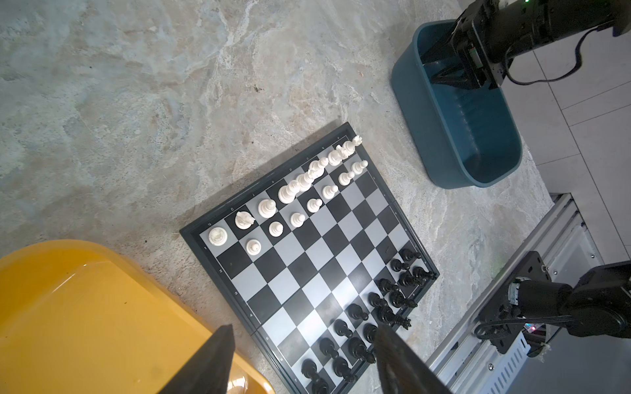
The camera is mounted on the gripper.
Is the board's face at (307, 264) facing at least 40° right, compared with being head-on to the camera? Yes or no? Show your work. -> Normal (right, down, forward): (0.37, -0.20, -0.90)
Result: no
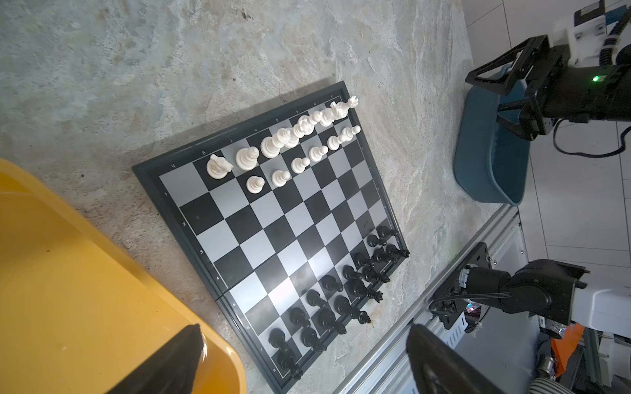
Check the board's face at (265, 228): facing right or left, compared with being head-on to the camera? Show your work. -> Normal (right, down, forward): (0.53, -0.07, -0.85)
Result: right
